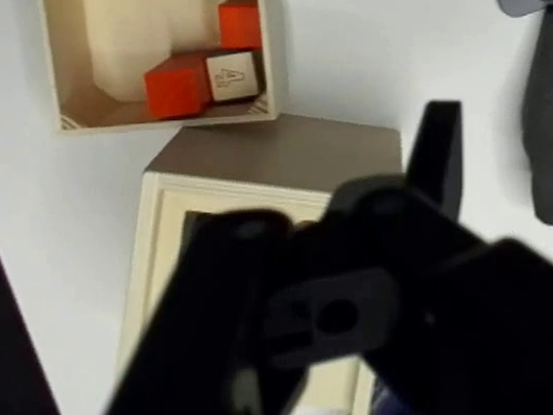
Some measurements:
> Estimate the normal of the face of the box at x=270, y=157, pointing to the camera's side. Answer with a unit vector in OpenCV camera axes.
(0.10, -0.92, -0.39)
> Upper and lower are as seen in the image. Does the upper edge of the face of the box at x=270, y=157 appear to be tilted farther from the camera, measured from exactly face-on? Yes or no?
yes
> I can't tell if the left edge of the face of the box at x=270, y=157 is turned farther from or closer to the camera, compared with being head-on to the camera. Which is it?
closer to the camera
